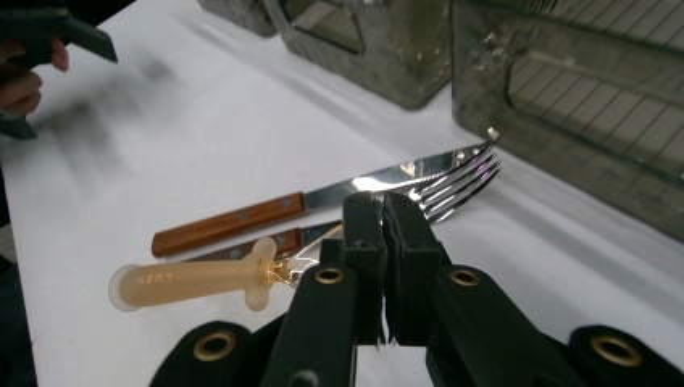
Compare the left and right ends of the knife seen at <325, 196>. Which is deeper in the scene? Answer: left
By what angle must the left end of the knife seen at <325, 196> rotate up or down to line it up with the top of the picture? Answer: turn it 16 degrees up
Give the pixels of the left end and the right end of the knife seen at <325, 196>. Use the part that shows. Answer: <150, 246> and <492, 148>
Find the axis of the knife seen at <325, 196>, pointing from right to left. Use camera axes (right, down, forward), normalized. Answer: x=-0.96, y=0.27, z=0.10
